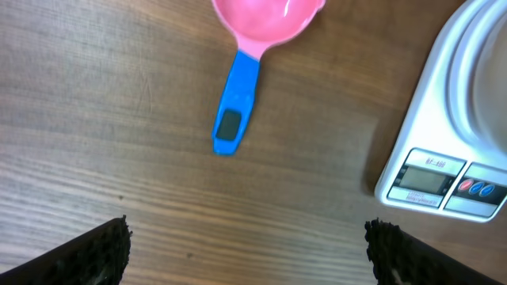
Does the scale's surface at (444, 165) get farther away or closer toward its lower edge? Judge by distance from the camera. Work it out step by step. Normal (right, down, forward): (0.16, 0.34, -0.93)
Result: farther away
